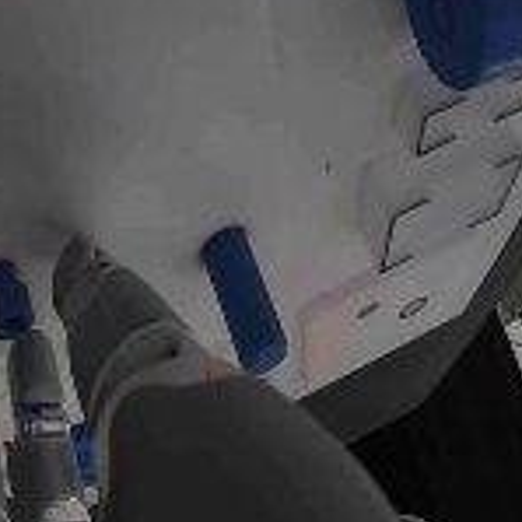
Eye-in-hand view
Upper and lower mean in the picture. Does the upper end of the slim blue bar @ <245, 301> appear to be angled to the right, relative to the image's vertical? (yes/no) no
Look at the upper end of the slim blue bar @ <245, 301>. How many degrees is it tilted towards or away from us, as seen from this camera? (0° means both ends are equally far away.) 22° away
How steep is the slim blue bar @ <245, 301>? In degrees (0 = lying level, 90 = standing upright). 86°
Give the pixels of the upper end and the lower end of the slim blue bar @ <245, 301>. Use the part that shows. <219, 233> and <270, 369>
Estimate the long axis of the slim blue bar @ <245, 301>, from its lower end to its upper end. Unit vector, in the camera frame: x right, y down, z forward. [-0.41, -0.81, 0.41]
